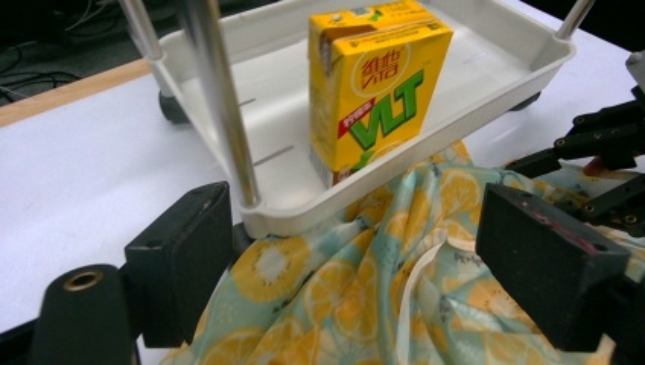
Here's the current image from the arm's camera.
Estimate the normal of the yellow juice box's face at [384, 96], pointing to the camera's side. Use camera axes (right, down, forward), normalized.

[0.42, 0.71, -0.56]

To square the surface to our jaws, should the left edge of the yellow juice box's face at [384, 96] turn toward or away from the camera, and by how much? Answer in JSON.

{"turn": "away", "degrees": 25}

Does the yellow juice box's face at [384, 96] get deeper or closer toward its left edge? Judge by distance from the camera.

closer

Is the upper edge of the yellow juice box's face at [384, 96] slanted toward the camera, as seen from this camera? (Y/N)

Y

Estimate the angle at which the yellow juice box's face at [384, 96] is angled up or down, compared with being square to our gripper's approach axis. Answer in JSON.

{"direction": "down", "degrees": 34}

